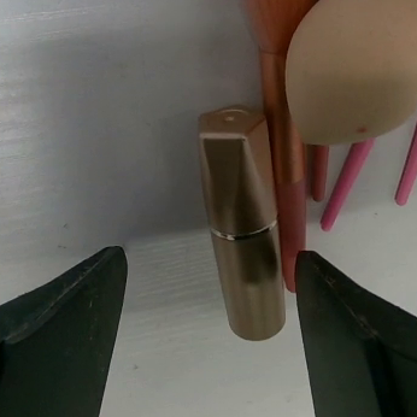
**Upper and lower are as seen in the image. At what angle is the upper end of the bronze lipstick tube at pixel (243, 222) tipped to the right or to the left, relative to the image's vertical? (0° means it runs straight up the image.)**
To the left by 7°

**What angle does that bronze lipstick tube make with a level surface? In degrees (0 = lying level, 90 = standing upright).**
2°

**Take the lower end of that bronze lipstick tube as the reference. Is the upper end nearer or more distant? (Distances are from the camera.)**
Nearer

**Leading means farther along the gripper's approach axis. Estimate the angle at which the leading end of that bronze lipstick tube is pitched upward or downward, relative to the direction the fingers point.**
Upward by 75°

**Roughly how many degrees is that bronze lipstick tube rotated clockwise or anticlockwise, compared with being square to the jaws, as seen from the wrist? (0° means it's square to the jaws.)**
Anticlockwise by 7°

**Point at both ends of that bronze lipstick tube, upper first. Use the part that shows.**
(229, 107) and (258, 340)

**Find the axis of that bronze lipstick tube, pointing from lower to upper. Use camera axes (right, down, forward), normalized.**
x=-0.14, y=-0.80, z=-0.58

